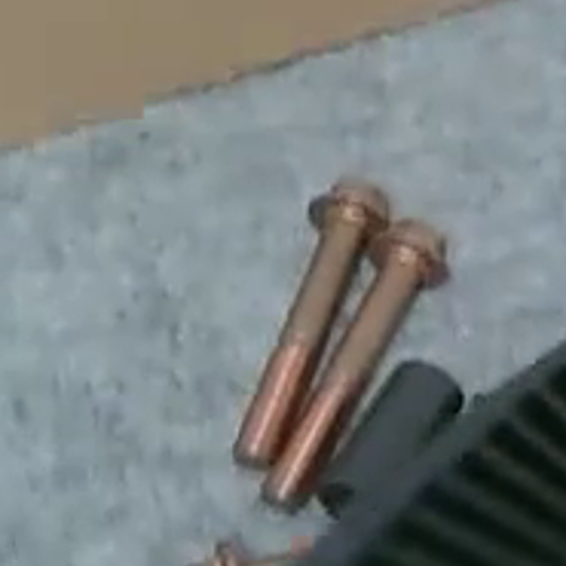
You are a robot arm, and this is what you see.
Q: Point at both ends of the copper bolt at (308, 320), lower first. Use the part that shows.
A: (251, 467) and (361, 181)
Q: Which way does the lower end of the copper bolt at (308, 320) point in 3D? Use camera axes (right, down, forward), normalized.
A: [-0.29, 0.81, -0.51]
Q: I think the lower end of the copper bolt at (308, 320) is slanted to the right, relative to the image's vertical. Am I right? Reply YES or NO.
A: NO
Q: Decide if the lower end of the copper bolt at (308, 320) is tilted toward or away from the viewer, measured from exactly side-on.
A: Toward.
